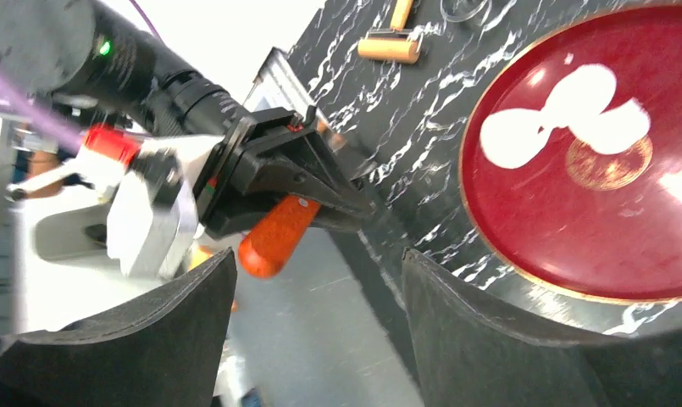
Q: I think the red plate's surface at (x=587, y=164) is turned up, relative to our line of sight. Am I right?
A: Yes.
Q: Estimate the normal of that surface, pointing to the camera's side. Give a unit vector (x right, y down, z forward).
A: [-0.64, -0.11, -0.76]
